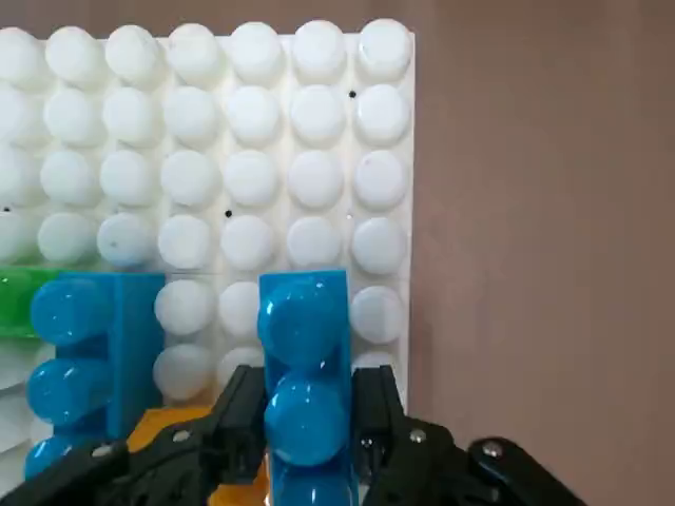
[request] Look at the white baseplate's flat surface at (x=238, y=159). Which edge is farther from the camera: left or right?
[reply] Left
